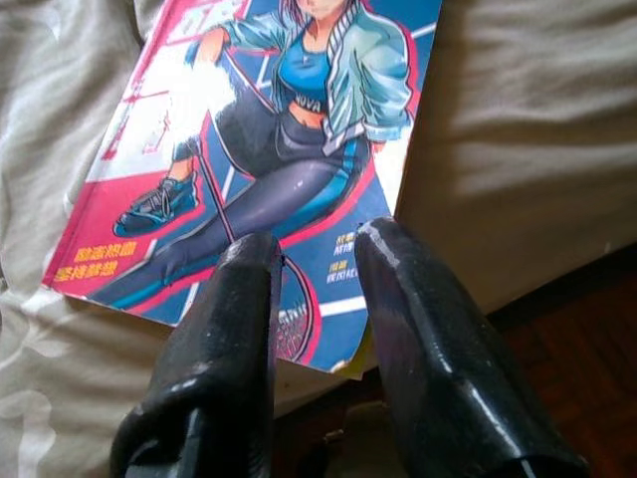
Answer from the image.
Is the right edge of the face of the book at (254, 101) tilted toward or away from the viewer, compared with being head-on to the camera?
toward the viewer
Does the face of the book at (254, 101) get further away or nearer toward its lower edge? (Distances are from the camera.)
nearer
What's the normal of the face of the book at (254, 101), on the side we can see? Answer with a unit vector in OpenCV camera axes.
x=-0.24, y=-0.29, z=-0.93
